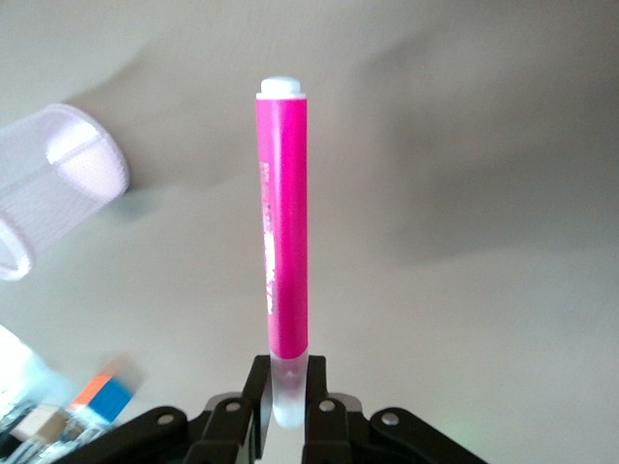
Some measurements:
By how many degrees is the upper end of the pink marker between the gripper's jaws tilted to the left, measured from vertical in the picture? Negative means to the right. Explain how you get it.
Ends: upper 279,77; lower 291,427
Result: 2
